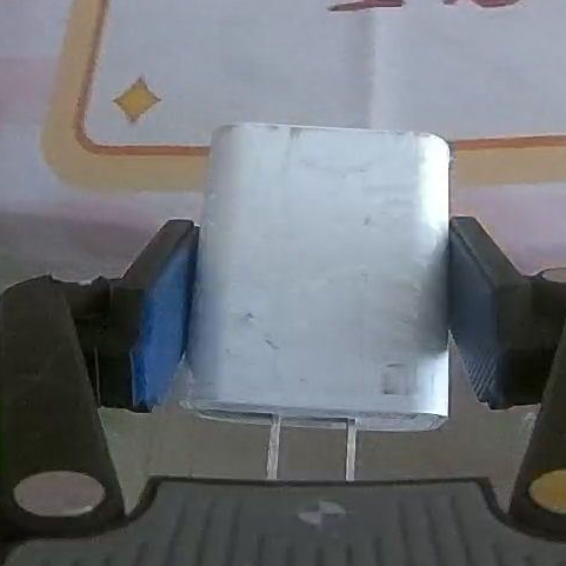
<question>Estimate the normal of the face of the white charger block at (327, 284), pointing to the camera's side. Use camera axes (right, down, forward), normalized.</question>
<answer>[0.01, -0.30, -0.95]</answer>
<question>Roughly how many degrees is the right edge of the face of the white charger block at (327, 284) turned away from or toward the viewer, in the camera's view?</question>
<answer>3° away</answer>
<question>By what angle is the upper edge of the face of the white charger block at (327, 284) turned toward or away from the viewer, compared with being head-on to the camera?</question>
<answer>18° away</answer>
